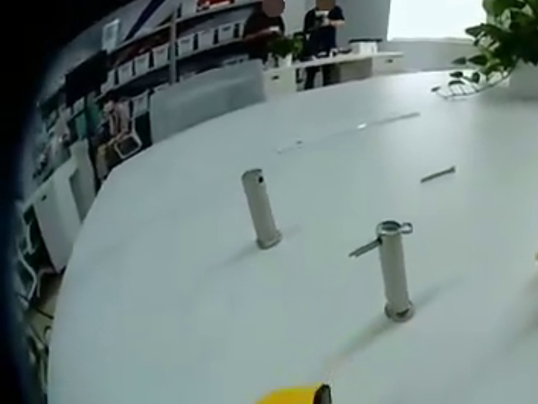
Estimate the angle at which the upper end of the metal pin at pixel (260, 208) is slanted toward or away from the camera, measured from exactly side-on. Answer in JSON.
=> {"direction": "toward", "degrees": 25}
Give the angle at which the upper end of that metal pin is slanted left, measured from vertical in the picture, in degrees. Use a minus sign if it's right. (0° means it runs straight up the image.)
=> 15
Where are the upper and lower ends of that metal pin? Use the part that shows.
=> (250, 169) and (271, 247)
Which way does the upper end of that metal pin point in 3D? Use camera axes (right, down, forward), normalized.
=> [-0.26, -0.88, -0.41]
